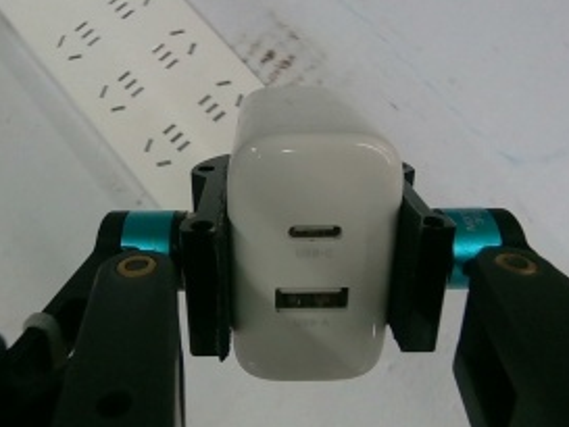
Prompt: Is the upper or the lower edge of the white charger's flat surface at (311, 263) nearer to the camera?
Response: upper

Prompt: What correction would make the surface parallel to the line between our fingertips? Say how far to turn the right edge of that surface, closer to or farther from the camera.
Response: turn it closer to the camera by 1°

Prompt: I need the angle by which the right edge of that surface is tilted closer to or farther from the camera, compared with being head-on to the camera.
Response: farther by 9°

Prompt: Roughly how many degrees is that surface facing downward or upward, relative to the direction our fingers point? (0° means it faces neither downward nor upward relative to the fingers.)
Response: 0°

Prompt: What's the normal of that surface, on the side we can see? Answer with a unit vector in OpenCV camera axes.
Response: (0.08, 0.36, -0.93)

